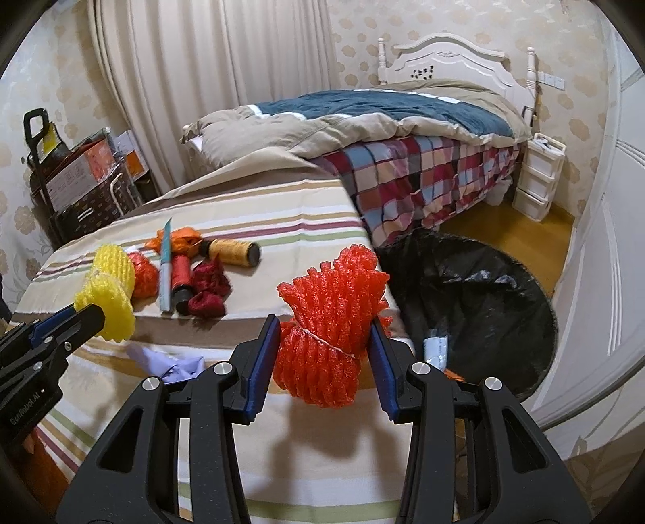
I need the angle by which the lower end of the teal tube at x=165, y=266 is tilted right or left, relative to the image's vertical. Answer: 2° left.
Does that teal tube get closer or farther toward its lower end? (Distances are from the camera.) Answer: Closer.
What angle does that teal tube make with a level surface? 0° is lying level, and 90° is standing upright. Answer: 30°.
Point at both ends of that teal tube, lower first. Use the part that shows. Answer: x=166, y=313 and x=168, y=219
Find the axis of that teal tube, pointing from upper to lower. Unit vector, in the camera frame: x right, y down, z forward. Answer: x=0.18, y=0.94, z=-0.30
